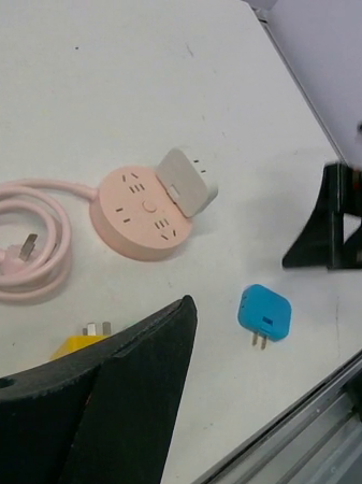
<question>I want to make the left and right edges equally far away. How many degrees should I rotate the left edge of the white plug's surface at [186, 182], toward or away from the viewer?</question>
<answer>turn it 49° toward the viewer</answer>
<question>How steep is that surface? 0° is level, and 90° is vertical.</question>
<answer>87°</answer>
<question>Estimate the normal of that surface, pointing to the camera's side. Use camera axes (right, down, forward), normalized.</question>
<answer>[-0.73, 0.36, -0.58]</answer>
